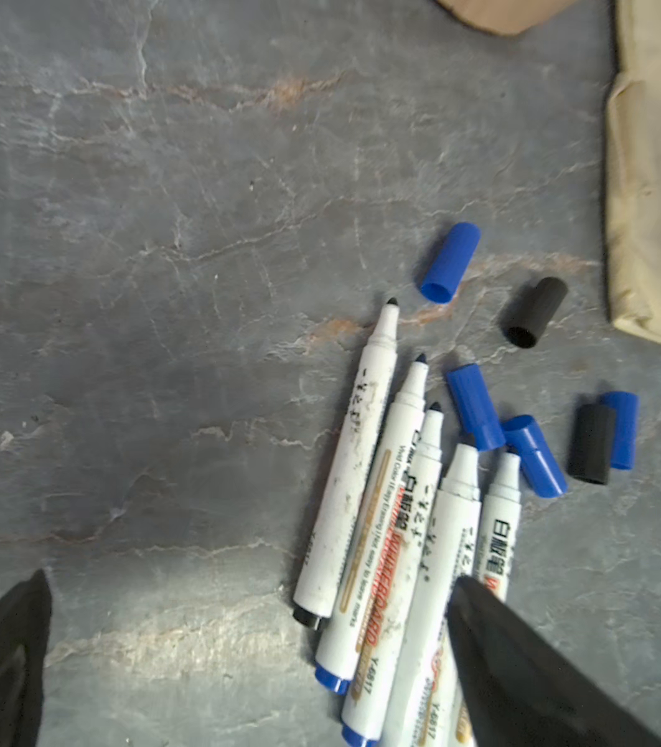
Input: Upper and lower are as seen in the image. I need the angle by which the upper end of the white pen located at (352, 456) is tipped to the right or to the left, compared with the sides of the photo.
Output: 15° right
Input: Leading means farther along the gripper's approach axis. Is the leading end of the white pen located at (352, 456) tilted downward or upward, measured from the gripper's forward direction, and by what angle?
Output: 52° up
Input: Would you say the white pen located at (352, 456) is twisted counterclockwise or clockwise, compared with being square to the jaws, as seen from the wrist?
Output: CW
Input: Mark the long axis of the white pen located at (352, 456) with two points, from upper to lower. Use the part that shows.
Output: (394, 298) and (308, 627)
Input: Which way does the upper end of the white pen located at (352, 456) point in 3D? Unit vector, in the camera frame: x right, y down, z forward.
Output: [0.27, -0.93, 0.25]
